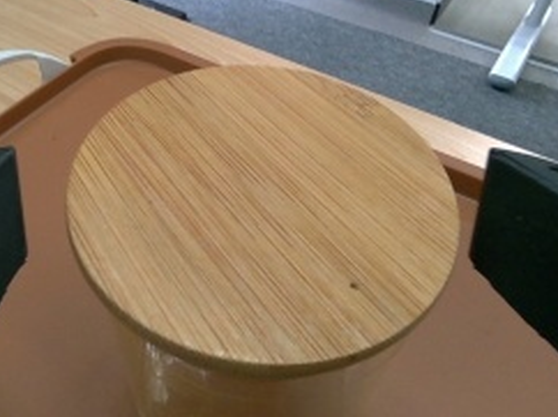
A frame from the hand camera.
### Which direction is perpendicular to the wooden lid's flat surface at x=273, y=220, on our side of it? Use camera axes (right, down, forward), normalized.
x=0.11, y=-0.63, z=-0.77

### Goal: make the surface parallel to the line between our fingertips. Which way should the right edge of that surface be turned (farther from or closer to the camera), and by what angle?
0 degrees

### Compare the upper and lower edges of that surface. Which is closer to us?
the lower edge

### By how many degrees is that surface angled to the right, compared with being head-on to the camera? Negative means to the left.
8

